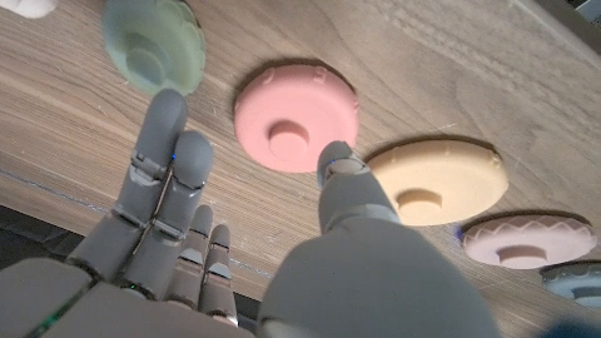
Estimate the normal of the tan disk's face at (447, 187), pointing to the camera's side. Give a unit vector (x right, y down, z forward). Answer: [-0.09, 0.78, -0.62]
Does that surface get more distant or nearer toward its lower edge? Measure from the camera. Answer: more distant
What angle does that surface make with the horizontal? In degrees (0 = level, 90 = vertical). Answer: 4 degrees
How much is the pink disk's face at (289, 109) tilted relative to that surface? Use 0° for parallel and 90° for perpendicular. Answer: 3 degrees
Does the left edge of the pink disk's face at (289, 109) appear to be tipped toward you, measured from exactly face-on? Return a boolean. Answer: false
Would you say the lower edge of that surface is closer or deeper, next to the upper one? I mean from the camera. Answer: deeper
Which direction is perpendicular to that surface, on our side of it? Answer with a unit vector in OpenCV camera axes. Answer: [-0.13, 0.75, -0.64]
